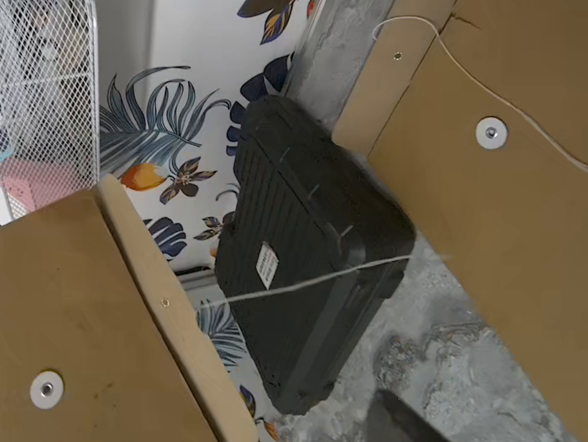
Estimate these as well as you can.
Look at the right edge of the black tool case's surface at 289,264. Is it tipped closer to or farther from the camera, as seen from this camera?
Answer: closer
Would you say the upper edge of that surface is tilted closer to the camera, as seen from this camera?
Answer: yes
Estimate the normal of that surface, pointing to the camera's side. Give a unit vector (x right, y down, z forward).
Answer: (-0.84, 0.17, -0.52)
